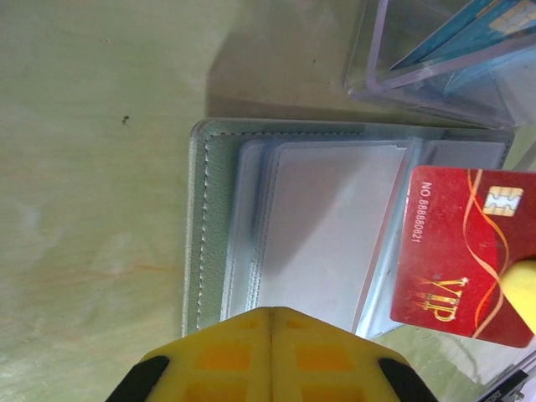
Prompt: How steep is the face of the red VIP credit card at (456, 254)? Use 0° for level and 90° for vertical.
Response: 55 degrees

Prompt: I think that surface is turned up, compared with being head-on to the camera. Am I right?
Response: no

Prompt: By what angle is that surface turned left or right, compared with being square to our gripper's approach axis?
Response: left by 23 degrees

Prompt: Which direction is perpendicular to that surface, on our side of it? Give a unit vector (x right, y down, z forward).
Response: x=-0.41, y=0.35, z=-0.84

